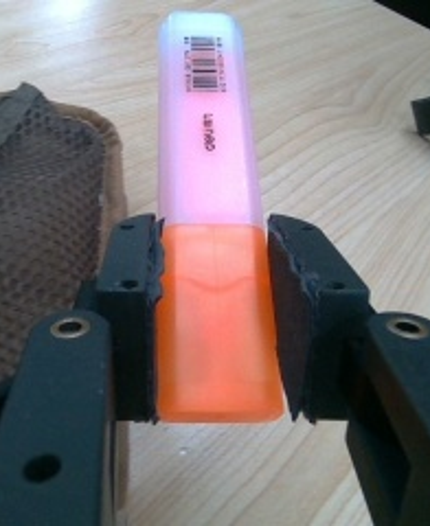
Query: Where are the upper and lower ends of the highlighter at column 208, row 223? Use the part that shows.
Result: column 197, row 10 and column 219, row 423
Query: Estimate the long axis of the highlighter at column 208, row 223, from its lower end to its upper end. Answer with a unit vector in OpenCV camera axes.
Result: [-0.05, -0.89, 0.46]
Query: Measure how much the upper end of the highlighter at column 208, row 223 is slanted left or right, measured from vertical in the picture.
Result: 3 degrees left
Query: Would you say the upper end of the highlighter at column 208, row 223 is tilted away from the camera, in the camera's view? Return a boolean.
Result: true
